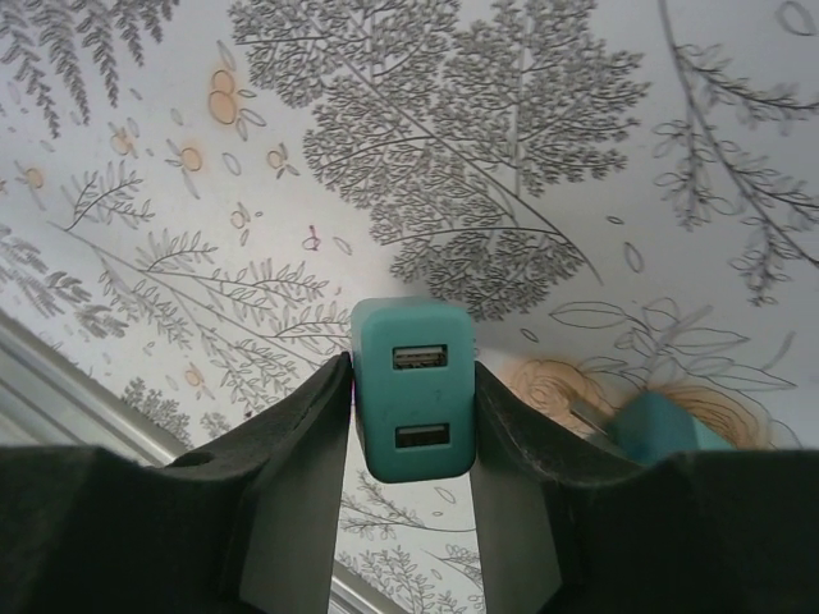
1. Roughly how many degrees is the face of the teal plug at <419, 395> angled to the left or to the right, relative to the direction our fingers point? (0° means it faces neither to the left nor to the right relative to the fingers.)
7 degrees to the right.
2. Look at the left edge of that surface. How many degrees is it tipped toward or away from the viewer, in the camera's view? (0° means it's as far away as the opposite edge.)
7 degrees toward the viewer.
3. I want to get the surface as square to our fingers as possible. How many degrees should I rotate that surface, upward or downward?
Turn it 41 degrees downward.
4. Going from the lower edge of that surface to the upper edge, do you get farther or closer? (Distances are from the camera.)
Closer.
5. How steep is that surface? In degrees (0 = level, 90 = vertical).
31 degrees.
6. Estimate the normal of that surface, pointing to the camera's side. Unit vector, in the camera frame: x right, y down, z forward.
(0.09, 0.16, -0.98)
